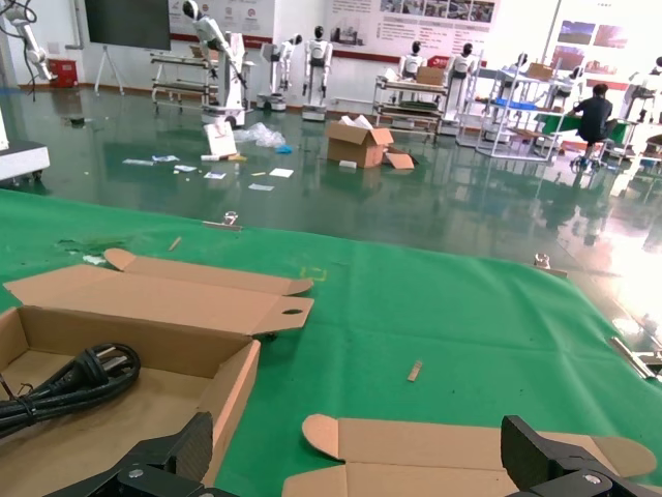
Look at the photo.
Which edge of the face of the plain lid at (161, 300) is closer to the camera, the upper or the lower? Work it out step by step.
Normal (right, down, forward): [0.13, -0.98, -0.12]
Result: The lower edge.

